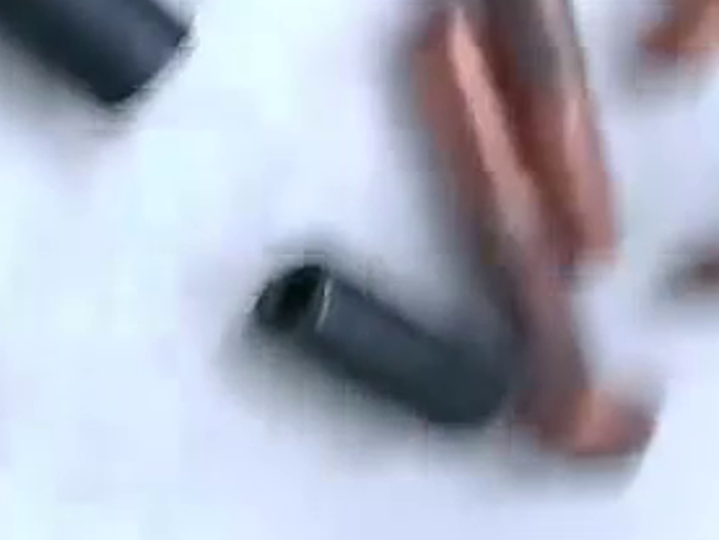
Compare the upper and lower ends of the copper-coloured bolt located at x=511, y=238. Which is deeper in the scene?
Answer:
lower
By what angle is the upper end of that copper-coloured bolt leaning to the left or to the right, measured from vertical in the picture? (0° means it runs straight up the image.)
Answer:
20 deg left
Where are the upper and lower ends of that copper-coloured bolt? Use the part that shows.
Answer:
x=428, y=16 and x=595, y=465
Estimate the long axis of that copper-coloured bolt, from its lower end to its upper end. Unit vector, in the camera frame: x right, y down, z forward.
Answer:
x=-0.35, y=-0.87, z=-0.35
